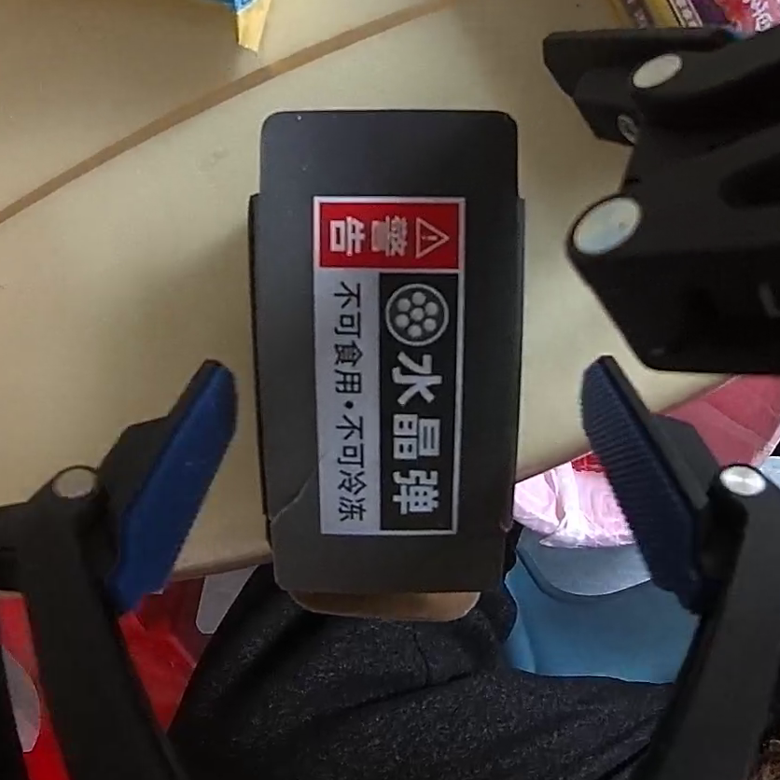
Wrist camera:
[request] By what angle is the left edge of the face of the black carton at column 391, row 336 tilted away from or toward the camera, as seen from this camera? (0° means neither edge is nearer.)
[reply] away by 2°
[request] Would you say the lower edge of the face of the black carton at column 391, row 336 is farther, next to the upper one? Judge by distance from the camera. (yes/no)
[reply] yes
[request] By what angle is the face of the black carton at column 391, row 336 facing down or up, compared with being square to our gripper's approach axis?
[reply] up by 14°
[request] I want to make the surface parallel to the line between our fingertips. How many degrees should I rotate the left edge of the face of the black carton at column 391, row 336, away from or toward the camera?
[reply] turn it toward the camera by 1°
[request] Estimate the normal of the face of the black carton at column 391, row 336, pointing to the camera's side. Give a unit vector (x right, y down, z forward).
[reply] (-0.04, 0.30, -0.95)
